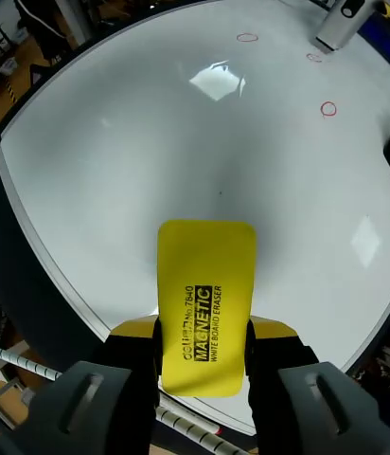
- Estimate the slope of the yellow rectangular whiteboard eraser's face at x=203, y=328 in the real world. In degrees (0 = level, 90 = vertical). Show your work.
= Normal (right, down, forward): [-0.02, -0.06, -1.00]
Up: [0.01, -0.06, -1.00]
Result: 1 deg.
